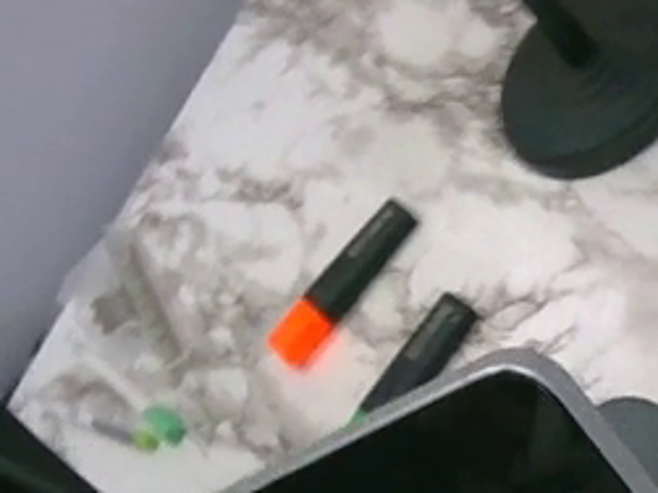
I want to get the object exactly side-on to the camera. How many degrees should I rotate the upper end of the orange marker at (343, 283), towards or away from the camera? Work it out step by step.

Ends: upper (406, 209); lower (280, 357)
Axis, lower to upper (right, down, forward): (0.64, -0.76, -0.06)
Result: turn it away from the camera by 4 degrees

